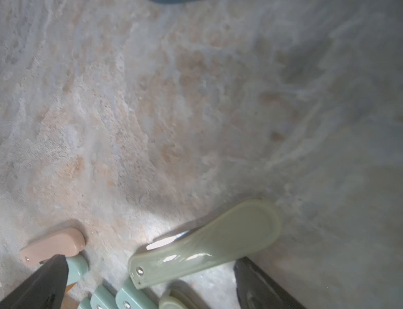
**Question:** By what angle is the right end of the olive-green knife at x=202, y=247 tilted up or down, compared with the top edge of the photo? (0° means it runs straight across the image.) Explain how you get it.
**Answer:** Ends: right x=281, y=215; left x=129, y=276
Result: up by 22 deg

